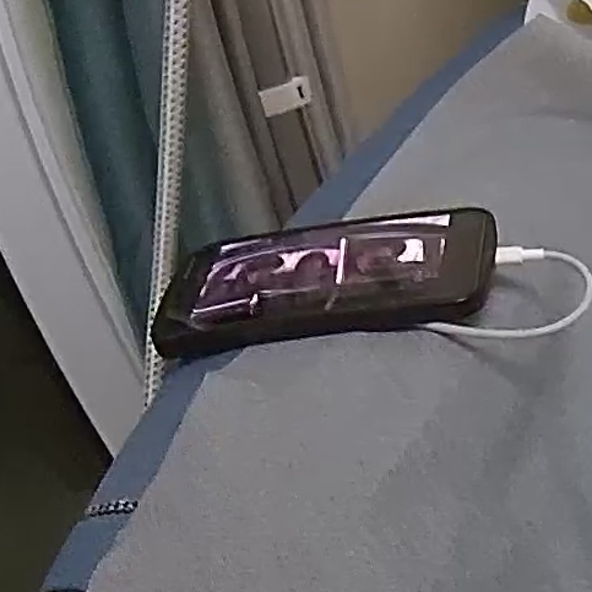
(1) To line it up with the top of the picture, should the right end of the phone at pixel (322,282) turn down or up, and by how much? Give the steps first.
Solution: Ends: right (498,258); left (151,316)
Result: Turn it down by 9°.
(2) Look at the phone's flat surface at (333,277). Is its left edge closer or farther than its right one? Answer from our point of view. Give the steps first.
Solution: Normal (right, down, forward): (-0.24, -0.79, -0.56)
Result: Farther.
